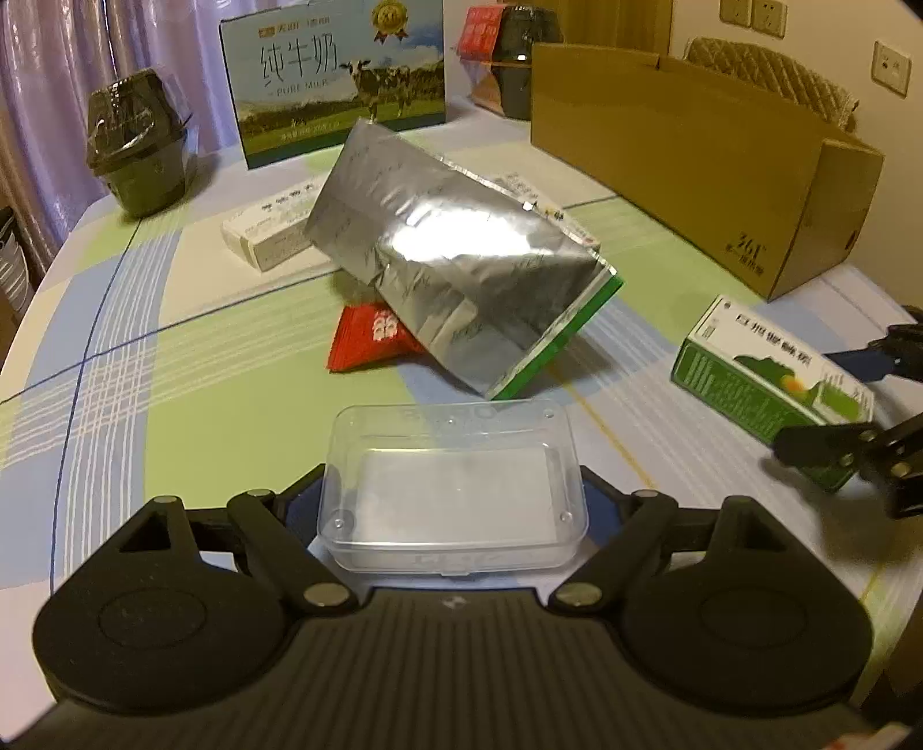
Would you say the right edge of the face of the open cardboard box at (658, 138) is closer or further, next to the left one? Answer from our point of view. Closer.
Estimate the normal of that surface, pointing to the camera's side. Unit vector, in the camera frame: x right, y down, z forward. [-0.92, 0.34, -0.22]
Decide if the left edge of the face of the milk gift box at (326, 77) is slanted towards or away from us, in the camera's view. Towards us.
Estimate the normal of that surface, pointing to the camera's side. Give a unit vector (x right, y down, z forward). [0.45, 0.67, -0.59]
